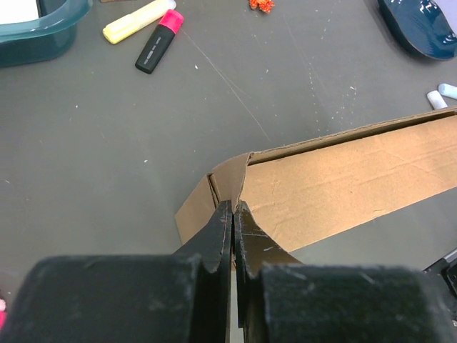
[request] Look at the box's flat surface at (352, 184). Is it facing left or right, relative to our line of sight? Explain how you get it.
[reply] Normal (right, down, forward): [0.27, -0.30, -0.92]
Result: right
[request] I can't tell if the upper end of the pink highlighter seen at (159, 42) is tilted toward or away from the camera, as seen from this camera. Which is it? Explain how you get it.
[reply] Ends: upper (177, 12); lower (141, 71)
Axis, lower to upper (right, down, forward): [0.36, -0.88, 0.31]
Result: away
